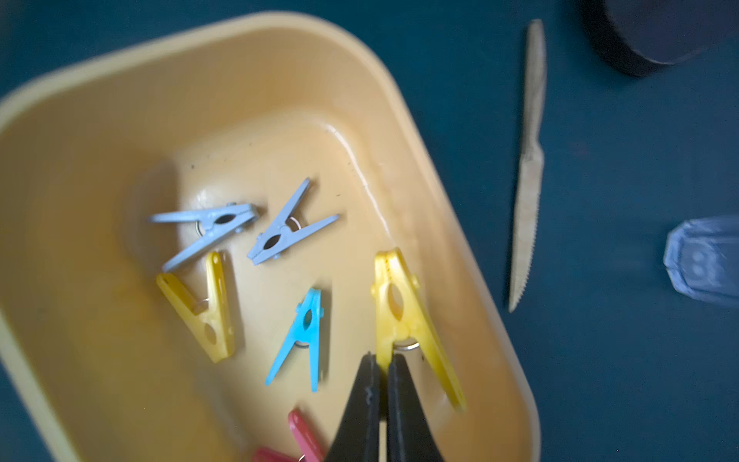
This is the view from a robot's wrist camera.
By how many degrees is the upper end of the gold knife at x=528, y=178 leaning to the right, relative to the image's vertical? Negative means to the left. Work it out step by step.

Ends: upper x=539, y=18; lower x=518, y=313
Result: 4

